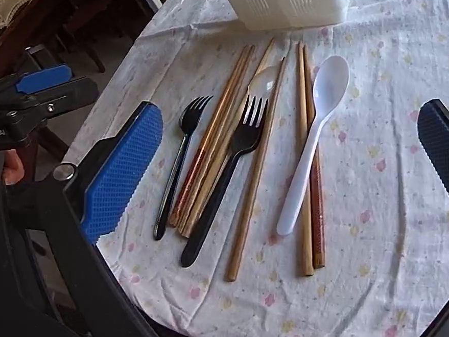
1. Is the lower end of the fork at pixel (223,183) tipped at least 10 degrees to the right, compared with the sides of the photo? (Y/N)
N
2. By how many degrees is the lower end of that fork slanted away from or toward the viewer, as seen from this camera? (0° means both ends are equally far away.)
11 degrees toward.
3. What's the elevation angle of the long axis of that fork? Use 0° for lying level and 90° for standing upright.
0 degrees.
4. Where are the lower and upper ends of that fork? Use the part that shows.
(183,266) and (263,98)
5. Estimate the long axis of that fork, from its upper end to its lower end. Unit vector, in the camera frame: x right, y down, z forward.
x=-0.42, y=0.88, z=-0.22
